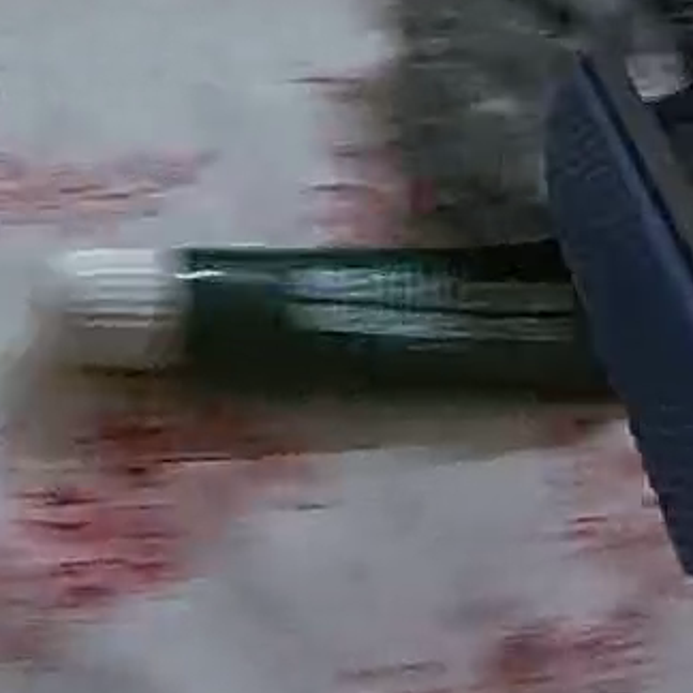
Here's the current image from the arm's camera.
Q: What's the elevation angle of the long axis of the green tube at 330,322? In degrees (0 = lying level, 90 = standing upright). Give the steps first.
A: Ends: left 48,305; right 611,322
Axis, right to left (right, down, forward): x=-0.95, y=-0.03, z=-0.32
Up: x=0.21, y=-0.36, z=-0.91
Result: 6°.
